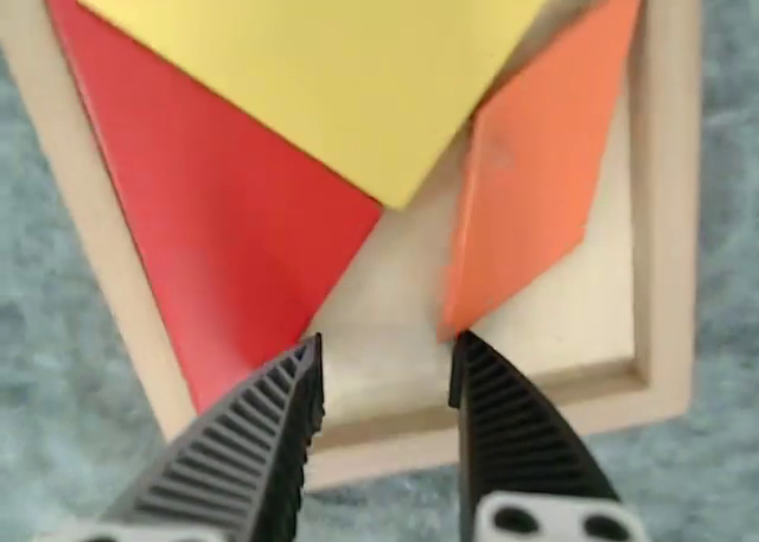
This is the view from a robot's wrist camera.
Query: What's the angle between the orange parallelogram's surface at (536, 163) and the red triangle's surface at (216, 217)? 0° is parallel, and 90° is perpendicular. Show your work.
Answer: Normal (right, down, forward): [0.12, 0.43, -0.89]
Other normal: [0.06, 0.38, -0.92]
Result: 5°.
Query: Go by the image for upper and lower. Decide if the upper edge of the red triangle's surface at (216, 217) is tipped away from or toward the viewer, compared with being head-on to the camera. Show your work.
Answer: Normal (right, down, forward): [0.06, 0.38, -0.92]
Result: Toward the viewer.
